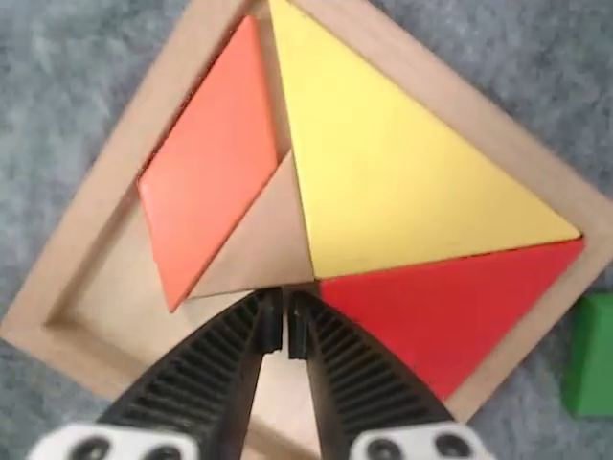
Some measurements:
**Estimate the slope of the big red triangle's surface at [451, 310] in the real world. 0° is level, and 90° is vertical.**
1°.

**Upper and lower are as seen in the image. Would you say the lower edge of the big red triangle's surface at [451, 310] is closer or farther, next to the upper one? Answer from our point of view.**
Farther.

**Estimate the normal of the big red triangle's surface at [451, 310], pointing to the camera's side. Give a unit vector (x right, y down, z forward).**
[-0.02, 0.24, -0.97]

